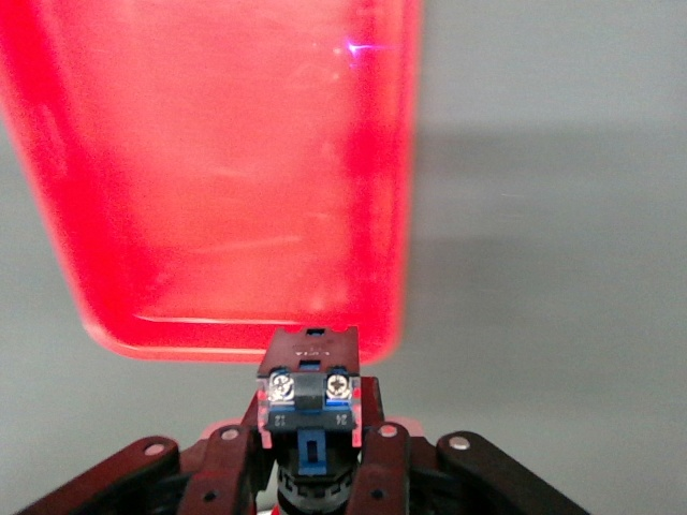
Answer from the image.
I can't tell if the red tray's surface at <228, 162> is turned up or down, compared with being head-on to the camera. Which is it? Down
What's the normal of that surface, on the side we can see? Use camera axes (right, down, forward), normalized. (-0.06, 0.46, -0.89)
